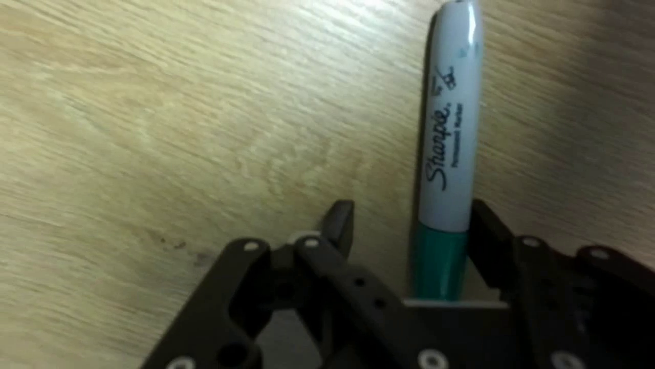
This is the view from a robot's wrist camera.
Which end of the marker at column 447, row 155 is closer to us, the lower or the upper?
Upper.
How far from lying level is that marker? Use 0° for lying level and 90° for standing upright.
1 deg.
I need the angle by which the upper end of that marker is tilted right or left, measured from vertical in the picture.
Right by 4 deg.
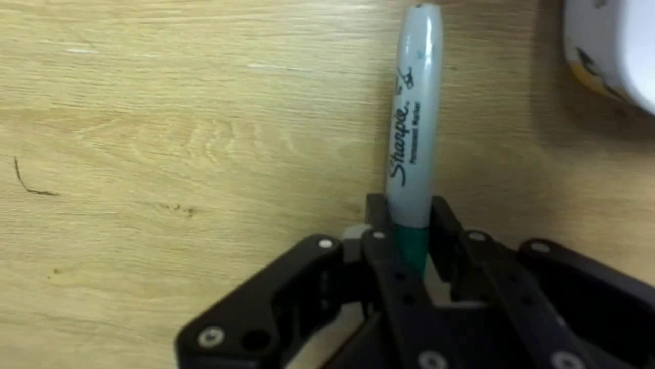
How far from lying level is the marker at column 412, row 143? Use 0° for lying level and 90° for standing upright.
13 deg.
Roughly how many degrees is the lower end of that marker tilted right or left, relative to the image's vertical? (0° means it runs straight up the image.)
Left by 3 deg.
